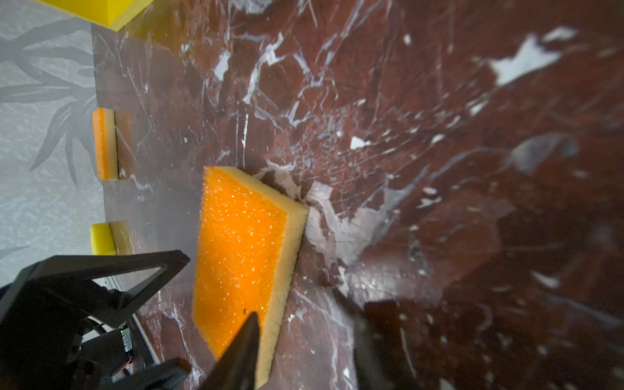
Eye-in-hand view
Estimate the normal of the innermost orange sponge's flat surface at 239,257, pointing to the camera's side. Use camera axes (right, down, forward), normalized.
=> [-0.59, 0.06, -0.81]
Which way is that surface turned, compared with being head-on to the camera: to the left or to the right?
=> To the left
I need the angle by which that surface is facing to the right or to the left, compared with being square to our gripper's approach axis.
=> 41° to the left
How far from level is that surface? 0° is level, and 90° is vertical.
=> 3°
